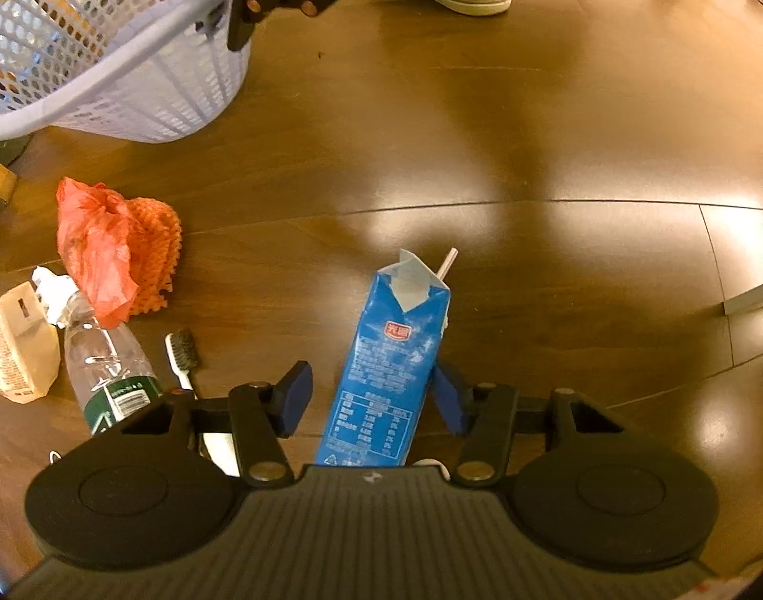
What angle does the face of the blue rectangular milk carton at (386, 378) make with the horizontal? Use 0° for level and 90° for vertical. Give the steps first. Normal (right, down, forward): x=-0.01, y=-0.17, z=-0.99
Up: x=-0.09, y=-0.25, z=-0.97
Result: 7 deg
